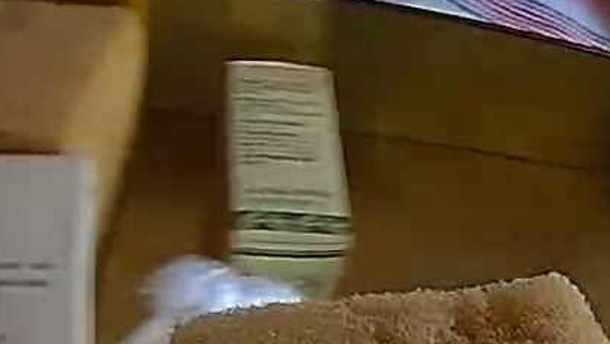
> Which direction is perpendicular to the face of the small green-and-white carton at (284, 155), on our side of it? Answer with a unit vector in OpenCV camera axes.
[0.22, -0.68, -0.70]
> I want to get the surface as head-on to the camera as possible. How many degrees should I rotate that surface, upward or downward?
Turn it downward by 45°.
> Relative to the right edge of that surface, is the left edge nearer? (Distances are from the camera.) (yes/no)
Yes.
